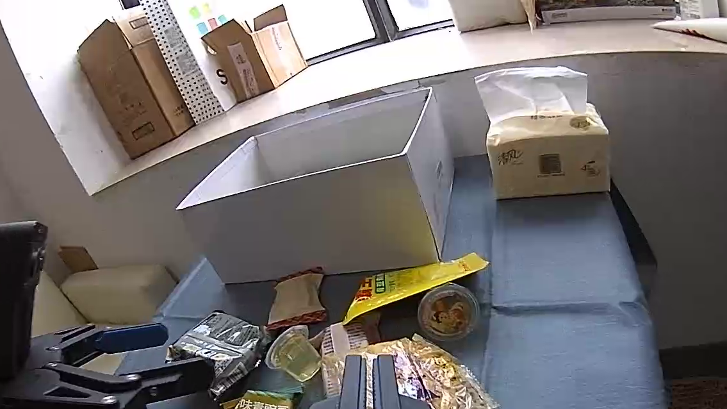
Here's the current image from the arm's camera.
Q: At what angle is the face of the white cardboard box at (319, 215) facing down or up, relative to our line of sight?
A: 37° down.
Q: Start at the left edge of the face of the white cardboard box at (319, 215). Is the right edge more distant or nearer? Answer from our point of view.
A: Nearer.
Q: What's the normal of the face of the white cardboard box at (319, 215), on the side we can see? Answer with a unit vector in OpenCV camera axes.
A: [-0.25, 0.54, -0.80]
